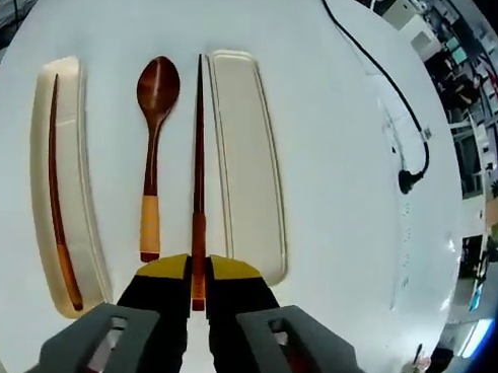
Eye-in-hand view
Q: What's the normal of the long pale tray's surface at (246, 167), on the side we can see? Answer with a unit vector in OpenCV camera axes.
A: (0.34, -0.15, -0.93)
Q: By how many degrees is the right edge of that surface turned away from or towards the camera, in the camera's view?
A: away by 20°
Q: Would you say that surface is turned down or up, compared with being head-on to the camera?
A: up
